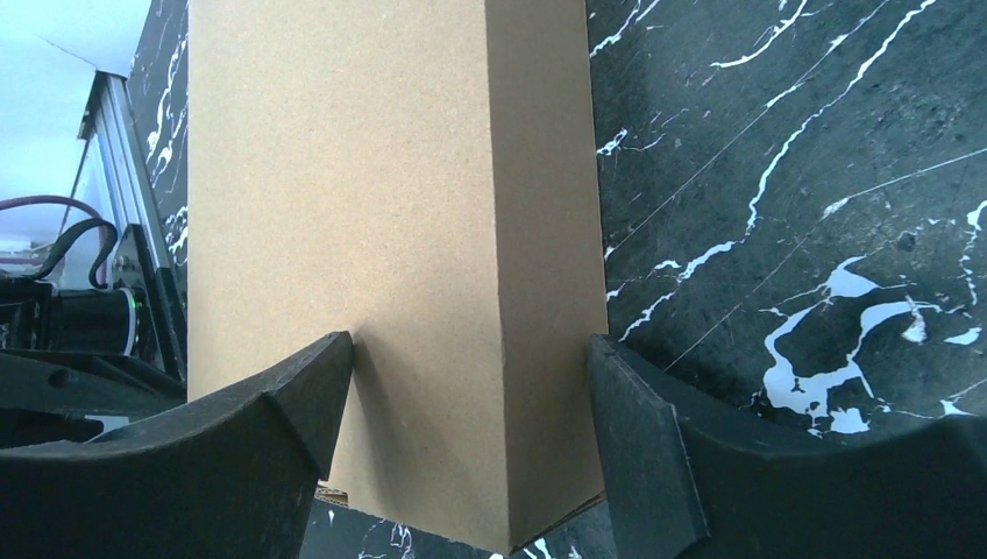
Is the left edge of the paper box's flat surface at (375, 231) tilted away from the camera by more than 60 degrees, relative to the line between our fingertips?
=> No.
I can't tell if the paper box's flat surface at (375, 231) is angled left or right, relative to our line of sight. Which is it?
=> Left.
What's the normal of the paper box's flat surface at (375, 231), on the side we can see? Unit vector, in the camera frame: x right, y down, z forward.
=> x=-0.59, y=-0.04, z=-0.80
